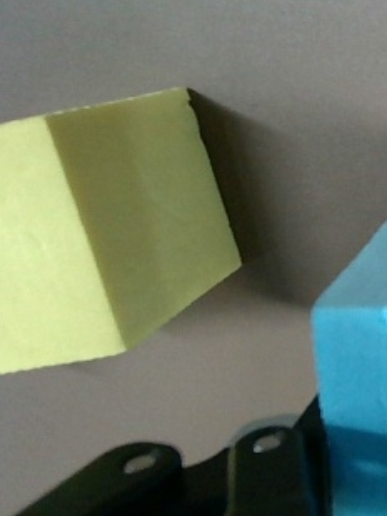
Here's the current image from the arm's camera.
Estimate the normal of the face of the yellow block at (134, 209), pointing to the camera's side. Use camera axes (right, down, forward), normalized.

(0.81, -0.14, -0.57)

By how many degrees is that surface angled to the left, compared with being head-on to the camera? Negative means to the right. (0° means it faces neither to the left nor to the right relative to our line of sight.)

-51

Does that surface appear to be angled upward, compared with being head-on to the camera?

yes

